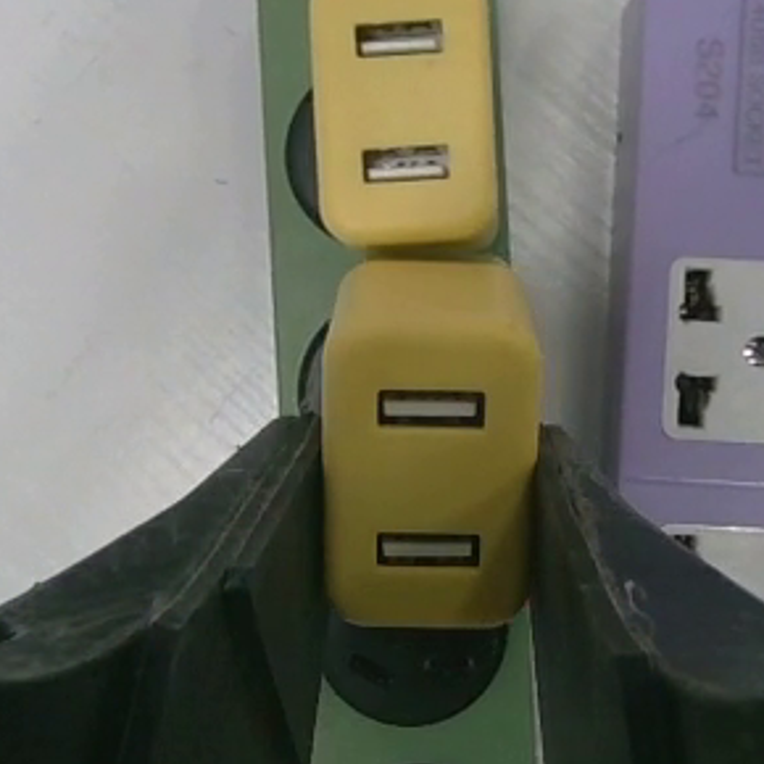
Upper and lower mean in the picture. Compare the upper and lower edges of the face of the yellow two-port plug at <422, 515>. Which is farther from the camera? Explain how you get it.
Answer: Normal (right, down, forward): x=-0.04, y=0.41, z=-0.91
Result: The lower edge.
